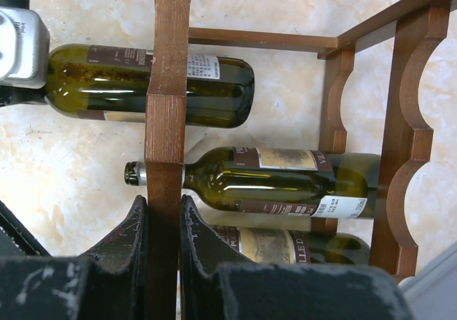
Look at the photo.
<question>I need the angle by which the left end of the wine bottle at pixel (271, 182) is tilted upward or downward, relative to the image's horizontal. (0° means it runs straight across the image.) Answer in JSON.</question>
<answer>{"direction": "up", "degrees": 4}</answer>
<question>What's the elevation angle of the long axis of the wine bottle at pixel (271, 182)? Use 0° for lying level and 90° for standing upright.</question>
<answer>3 degrees</answer>
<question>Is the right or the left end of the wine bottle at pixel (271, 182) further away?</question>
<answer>right</answer>
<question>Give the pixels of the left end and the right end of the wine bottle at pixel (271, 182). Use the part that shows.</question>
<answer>(182, 175) and (378, 190)</answer>
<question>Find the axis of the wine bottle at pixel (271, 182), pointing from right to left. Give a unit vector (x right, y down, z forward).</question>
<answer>[-0.98, -0.07, -0.18]</answer>
